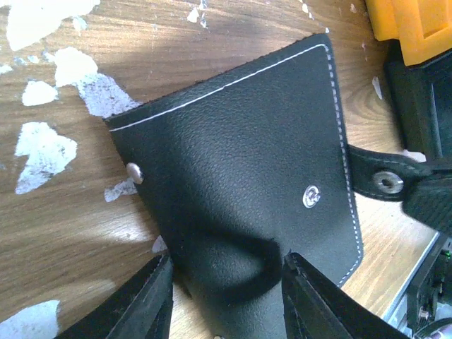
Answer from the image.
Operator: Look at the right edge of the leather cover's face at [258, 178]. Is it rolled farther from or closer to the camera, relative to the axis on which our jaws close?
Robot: farther
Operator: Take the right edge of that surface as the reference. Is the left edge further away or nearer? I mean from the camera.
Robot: nearer
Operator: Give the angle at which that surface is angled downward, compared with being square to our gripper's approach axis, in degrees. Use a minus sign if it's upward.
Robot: -12
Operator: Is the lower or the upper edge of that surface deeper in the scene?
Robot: lower
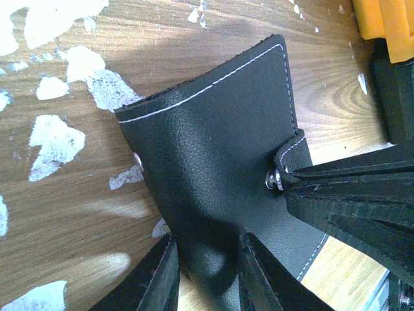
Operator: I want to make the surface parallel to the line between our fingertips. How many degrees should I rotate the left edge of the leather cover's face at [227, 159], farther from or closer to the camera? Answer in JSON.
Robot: {"turn": "farther", "degrees": 41}
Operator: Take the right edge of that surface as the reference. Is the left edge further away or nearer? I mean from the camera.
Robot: nearer
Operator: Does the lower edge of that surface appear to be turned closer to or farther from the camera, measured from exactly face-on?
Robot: farther
